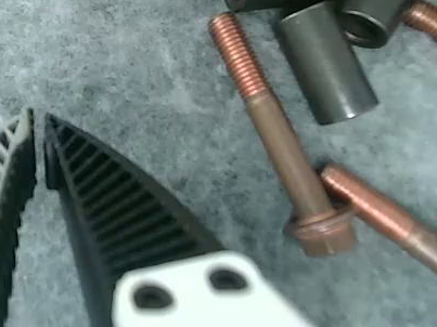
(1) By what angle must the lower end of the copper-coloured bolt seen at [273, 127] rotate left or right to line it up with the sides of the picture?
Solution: turn it left by 26°
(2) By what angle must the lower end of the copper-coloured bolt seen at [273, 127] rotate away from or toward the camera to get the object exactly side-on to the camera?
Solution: turn it away from the camera by 2°
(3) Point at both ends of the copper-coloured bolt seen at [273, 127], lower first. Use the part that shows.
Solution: [335, 253] and [218, 15]
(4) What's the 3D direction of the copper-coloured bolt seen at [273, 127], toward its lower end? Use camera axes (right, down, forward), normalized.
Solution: x=0.39, y=0.92, z=-0.01
